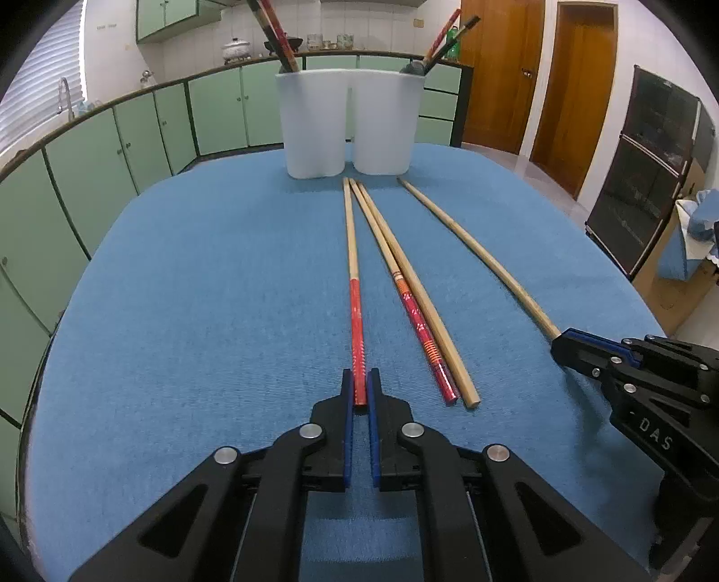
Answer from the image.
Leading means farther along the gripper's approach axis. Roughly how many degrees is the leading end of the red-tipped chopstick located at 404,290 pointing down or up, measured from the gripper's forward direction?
35° up
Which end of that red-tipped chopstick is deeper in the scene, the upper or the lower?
the upper end
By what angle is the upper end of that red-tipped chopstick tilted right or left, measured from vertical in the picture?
25° left
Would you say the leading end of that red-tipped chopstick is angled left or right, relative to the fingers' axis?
left
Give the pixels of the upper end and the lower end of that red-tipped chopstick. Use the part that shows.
350,179 and 452,404
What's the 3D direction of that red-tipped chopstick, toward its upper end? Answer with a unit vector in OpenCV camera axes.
x=-0.23, y=-0.72, z=0.66
